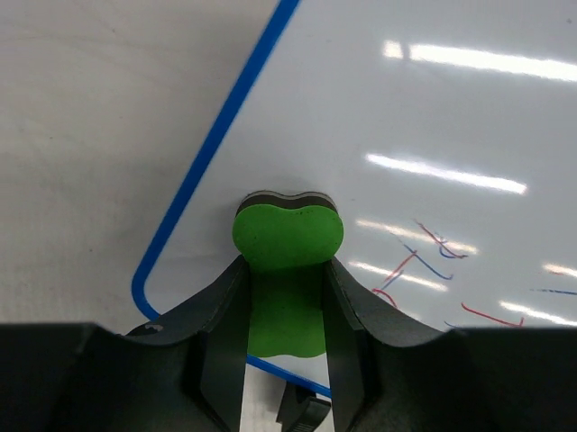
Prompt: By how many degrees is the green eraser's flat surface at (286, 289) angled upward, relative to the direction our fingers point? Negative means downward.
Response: 26

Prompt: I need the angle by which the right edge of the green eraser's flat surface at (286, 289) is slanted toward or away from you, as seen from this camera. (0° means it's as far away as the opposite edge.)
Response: Away from me by 1 degree.

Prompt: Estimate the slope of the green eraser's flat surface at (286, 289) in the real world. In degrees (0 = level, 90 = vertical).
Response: 35 degrees.

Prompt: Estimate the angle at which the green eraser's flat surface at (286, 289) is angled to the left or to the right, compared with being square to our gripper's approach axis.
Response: To the right by 2 degrees.

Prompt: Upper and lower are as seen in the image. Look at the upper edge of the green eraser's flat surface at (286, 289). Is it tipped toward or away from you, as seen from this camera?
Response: Toward me.

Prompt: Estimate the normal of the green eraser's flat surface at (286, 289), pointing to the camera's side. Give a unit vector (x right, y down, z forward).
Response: (0.01, 0.41, -0.91)

